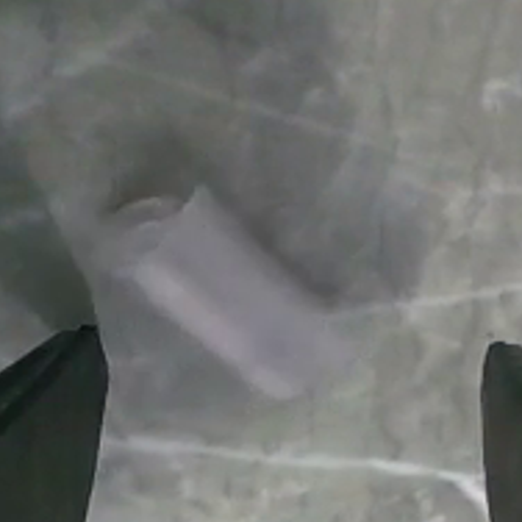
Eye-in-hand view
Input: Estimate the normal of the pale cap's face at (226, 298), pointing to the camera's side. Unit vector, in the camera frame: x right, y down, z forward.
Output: (0.27, 0.70, -0.66)
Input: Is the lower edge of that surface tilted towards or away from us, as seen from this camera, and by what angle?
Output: 48 degrees away from us
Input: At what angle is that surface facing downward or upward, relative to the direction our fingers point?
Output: 5 degrees upward
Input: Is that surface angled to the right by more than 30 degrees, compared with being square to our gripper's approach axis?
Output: no
